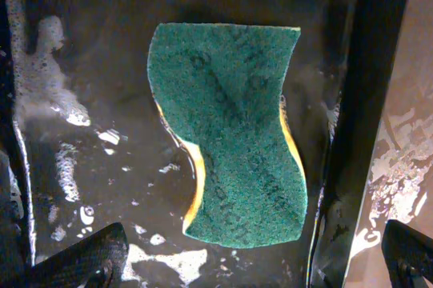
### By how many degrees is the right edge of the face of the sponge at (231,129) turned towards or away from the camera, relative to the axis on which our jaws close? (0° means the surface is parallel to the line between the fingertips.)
5° away from the camera

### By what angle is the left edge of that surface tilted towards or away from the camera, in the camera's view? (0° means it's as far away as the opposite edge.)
1° away from the camera

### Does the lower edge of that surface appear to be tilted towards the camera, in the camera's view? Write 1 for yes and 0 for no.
0

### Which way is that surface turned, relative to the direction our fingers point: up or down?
up

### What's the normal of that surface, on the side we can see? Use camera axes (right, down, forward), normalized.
[-0.07, 0.23, -0.97]

